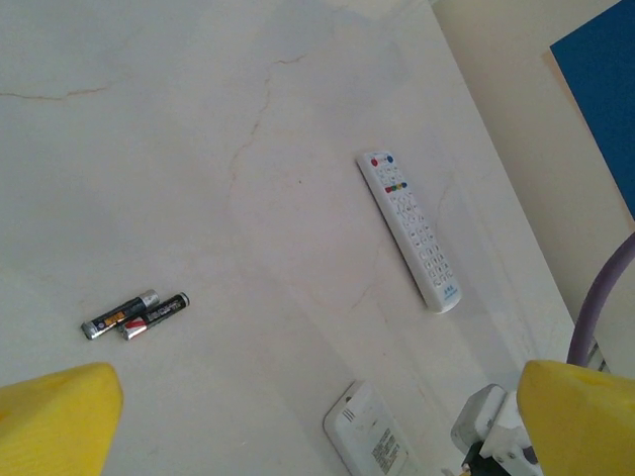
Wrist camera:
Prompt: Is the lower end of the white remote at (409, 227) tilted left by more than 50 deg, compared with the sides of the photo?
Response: no

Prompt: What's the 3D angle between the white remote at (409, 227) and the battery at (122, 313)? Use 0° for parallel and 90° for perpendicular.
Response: 84 deg

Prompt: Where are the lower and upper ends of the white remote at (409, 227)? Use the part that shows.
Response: (451, 308) and (369, 150)

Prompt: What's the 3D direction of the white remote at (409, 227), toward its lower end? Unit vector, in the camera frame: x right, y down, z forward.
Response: x=0.44, y=0.89, z=-0.08

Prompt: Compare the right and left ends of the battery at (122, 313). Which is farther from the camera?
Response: the right end

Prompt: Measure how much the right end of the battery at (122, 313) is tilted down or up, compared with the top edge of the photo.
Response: 27 deg up

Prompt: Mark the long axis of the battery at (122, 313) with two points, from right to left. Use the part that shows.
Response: (157, 295) and (84, 333)

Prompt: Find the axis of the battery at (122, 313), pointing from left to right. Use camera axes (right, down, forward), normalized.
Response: x=0.61, y=-0.35, z=0.71

